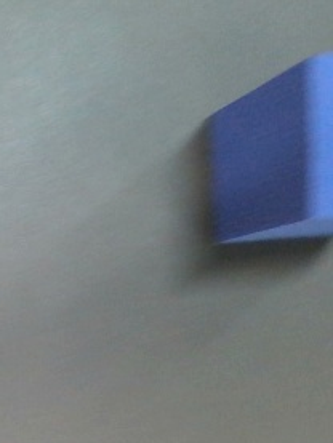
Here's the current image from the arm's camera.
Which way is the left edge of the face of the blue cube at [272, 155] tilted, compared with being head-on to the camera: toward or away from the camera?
away from the camera

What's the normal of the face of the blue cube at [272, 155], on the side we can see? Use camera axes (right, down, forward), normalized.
(-0.83, 0.00, -0.56)

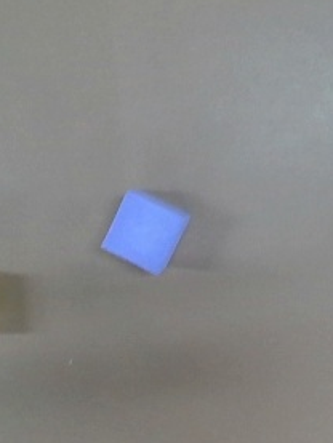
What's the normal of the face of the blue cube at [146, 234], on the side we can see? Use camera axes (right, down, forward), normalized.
(-0.19, 0.05, -0.98)

